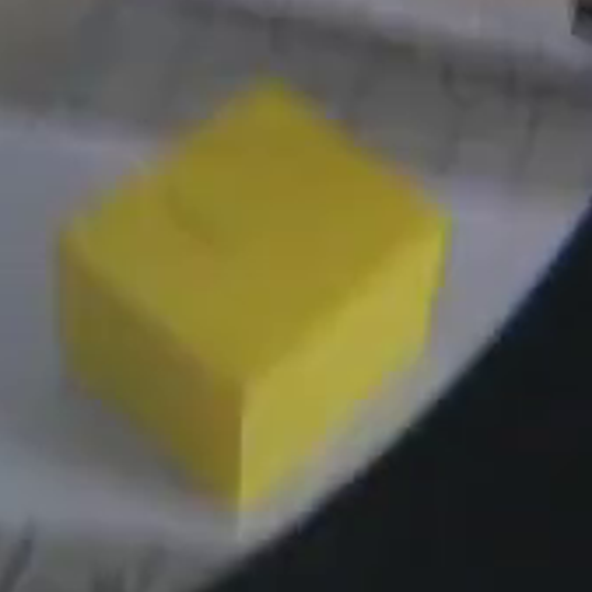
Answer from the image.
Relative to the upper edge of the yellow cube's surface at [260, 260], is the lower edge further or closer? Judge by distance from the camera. Closer
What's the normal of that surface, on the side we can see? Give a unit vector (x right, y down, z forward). (-0.01, -0.60, -0.80)
